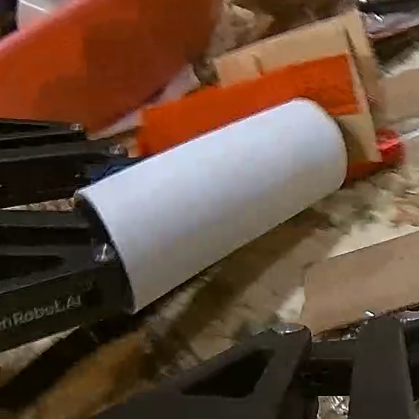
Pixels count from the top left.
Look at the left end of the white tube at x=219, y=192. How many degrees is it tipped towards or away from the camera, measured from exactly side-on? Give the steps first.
Ends: left x=103, y=259; right x=339, y=130
Axis, right to left (right, down, forward): [-0.78, 0.42, -0.47]
Result: towards by 31°

